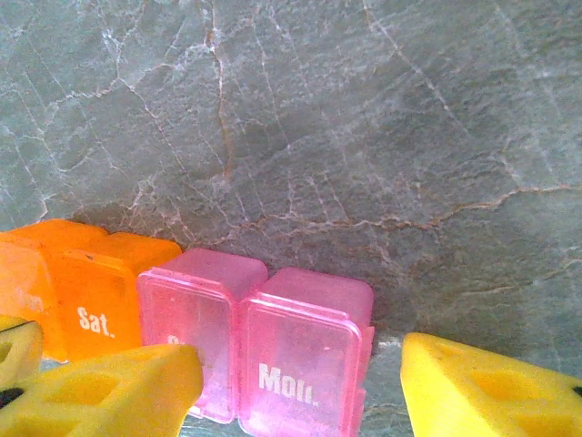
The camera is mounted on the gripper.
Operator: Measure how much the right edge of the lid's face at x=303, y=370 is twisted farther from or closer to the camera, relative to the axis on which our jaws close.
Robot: closer by 19°
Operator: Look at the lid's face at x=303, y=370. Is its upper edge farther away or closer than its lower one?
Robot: closer
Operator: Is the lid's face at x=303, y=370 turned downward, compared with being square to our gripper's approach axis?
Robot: no
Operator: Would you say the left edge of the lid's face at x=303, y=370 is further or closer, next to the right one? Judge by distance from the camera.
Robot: further
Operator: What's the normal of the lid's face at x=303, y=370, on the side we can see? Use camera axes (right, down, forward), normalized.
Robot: [-0.34, 0.30, -0.89]
